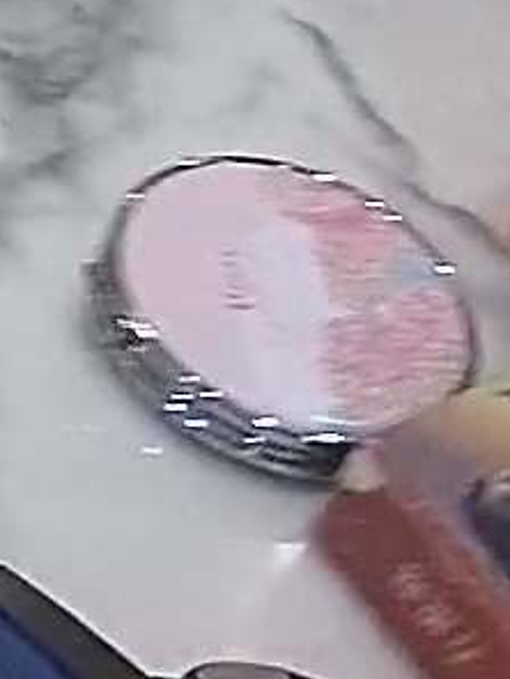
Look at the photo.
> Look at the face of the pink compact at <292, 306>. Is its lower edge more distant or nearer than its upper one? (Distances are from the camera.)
nearer
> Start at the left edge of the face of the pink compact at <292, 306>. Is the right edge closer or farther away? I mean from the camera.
farther away
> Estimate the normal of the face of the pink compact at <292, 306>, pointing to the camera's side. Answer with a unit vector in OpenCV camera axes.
x=0.33, y=-0.68, z=-0.66
